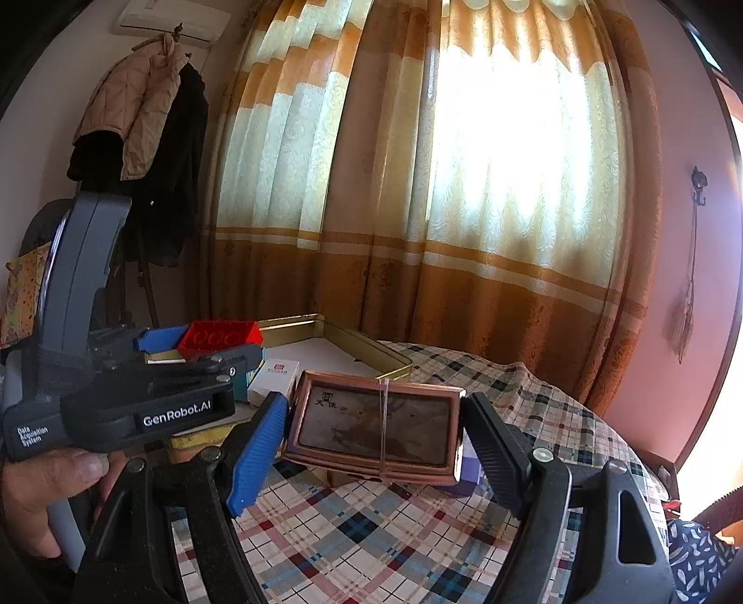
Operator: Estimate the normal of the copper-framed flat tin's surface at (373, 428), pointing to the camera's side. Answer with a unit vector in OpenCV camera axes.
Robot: (-0.07, -0.62, -0.78)
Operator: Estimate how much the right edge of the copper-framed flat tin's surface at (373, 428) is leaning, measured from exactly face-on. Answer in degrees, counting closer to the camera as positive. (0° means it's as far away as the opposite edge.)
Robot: 4
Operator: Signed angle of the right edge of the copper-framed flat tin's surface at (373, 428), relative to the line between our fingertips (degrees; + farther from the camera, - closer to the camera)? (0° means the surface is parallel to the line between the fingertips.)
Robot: -4
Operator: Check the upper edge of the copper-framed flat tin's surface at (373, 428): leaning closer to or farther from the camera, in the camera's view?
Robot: Farther.
